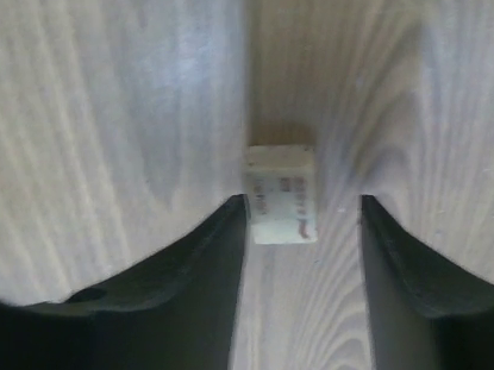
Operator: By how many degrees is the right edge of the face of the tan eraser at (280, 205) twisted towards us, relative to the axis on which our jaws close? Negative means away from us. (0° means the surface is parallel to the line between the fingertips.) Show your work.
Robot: Normal (right, down, forward): [-0.15, 0.60, -0.79]
Line between the fingertips: [0.99, 0.00, -0.16]
Result: 2
